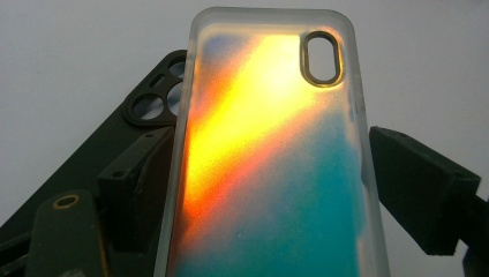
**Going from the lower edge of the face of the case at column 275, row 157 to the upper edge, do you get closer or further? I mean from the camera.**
further

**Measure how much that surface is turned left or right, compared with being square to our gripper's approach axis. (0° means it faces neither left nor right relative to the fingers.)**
left by 4 deg

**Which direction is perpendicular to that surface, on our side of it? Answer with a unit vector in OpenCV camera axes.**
[-0.06, -0.31, -0.95]

